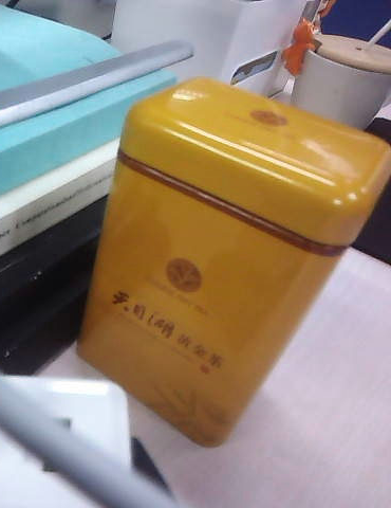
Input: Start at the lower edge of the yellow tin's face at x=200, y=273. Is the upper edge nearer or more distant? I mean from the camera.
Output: Nearer
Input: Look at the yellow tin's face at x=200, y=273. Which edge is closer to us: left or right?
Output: Right
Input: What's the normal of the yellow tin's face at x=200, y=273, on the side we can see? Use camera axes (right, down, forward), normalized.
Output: x=-0.43, y=0.44, z=-0.78
